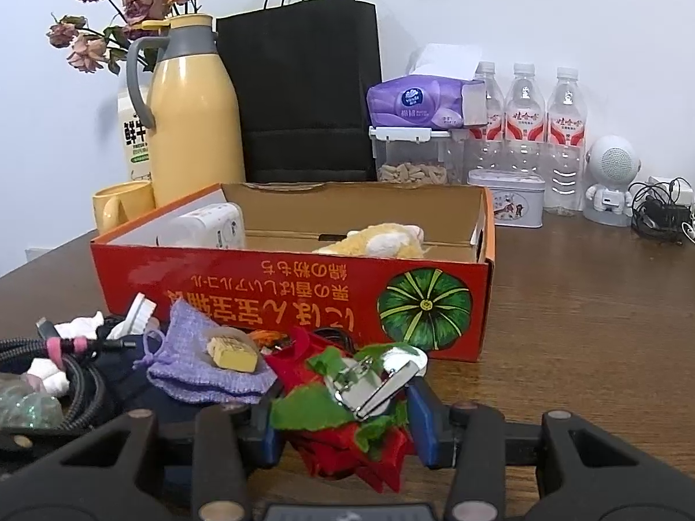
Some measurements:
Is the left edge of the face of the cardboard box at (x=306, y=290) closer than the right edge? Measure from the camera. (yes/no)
No.
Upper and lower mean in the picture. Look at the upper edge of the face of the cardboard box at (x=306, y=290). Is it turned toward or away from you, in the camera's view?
Toward me.
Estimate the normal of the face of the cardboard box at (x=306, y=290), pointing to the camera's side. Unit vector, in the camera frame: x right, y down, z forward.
x=-0.28, y=0.39, z=-0.88
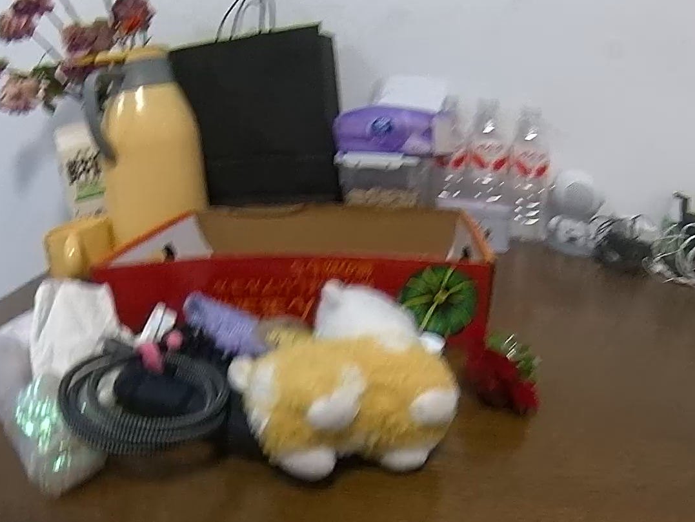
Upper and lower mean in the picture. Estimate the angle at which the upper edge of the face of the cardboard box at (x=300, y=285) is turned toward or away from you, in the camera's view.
21 degrees toward me.
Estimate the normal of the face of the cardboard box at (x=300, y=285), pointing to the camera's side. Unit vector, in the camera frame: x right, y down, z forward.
x=-0.11, y=0.31, z=-0.95
